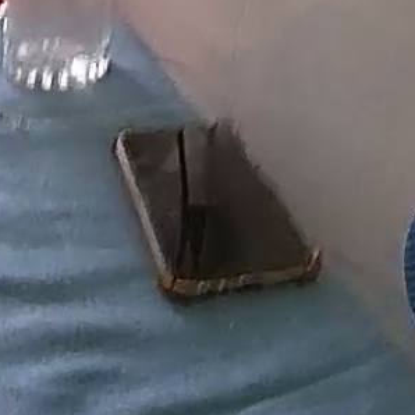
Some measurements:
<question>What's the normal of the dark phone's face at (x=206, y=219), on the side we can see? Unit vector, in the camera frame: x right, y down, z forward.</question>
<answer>x=0.02, y=-0.84, z=-0.55</answer>
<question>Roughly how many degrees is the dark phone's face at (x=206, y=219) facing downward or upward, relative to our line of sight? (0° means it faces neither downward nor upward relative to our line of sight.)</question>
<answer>56° up</answer>
